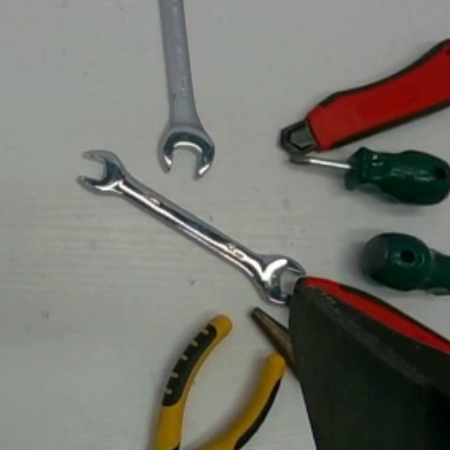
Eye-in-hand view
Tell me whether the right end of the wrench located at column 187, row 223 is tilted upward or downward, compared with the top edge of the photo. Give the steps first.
Ends: right column 296, row 289; left column 81, row 159
Result: Down.
